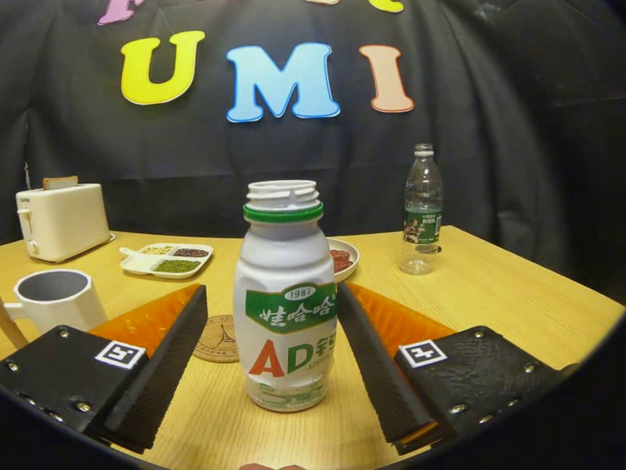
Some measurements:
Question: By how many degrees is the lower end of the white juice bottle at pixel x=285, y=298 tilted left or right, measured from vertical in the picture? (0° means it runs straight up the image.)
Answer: 0°

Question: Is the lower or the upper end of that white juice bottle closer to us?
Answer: the upper end

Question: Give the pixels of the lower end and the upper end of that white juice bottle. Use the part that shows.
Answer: x=285, y=411 and x=283, y=180

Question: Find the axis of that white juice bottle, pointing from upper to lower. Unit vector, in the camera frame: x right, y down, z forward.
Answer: [0.01, 0.99, 0.16]

